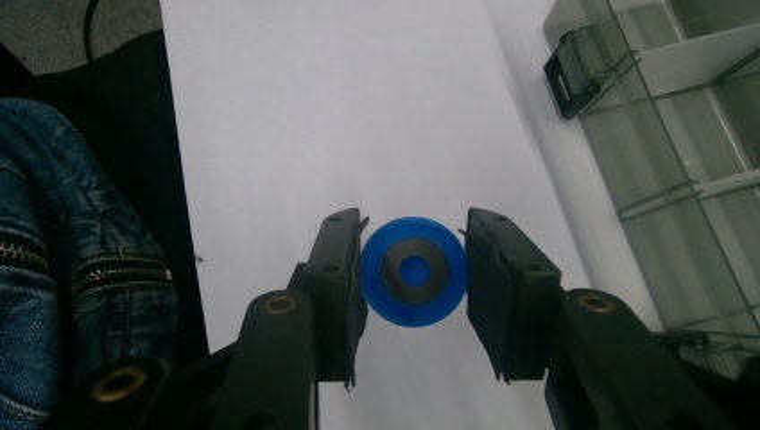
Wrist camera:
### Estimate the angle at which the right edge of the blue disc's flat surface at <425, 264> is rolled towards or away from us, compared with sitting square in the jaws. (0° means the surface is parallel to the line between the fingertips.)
2 degrees away.

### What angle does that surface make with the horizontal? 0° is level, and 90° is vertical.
10 degrees.

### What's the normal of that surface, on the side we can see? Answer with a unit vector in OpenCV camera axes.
[0.04, -0.07, -1.00]

